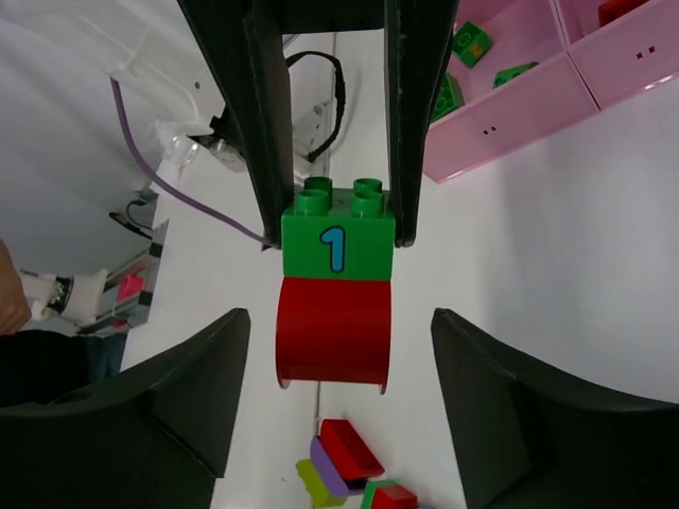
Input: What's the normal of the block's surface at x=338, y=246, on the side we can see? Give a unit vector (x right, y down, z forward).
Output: x=-0.07, y=0.40, z=-0.91
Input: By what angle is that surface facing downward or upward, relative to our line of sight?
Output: downward by 23 deg
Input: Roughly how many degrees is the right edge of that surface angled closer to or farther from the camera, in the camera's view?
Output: closer to the camera by 4 deg
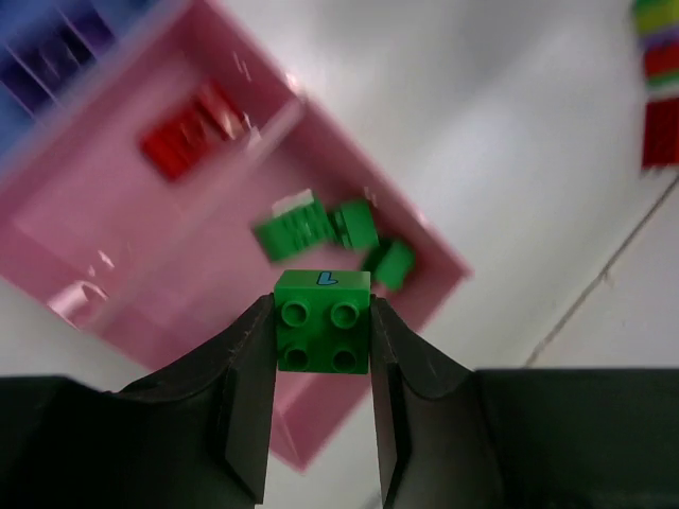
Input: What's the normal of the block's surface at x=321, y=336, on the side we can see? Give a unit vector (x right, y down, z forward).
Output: x=-0.08, y=0.29, z=-0.95
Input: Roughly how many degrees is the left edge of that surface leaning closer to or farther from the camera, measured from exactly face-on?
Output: farther from the camera by 8 deg
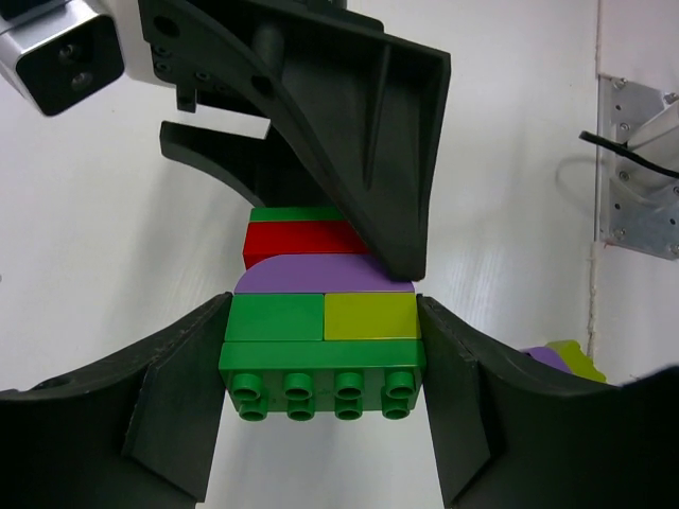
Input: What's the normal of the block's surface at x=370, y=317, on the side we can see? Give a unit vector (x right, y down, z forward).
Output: x=0.00, y=-0.66, z=-0.75
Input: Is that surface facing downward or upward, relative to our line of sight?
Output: upward
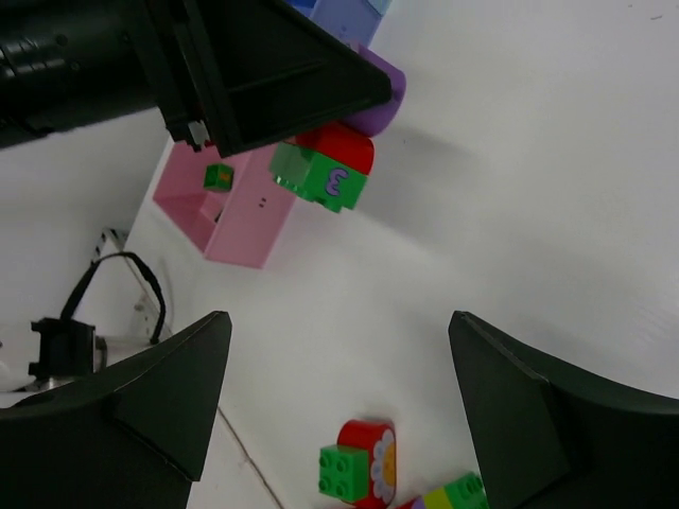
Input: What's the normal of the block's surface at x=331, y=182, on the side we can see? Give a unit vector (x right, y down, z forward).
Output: x=0.38, y=0.37, z=-0.85
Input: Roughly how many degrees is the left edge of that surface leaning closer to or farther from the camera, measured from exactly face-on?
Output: closer to the camera by 22 deg
